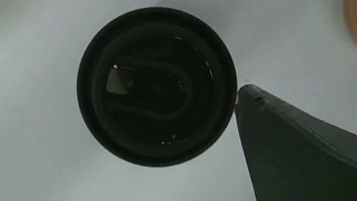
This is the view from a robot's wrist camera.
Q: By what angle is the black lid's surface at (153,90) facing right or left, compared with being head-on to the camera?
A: right by 3 deg
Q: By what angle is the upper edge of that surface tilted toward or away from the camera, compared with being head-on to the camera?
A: toward the camera by 7 deg
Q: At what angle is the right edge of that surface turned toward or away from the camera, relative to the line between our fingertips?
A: toward the camera by 1 deg
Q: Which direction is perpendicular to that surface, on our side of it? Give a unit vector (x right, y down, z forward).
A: x=0.11, y=0.14, z=-0.98
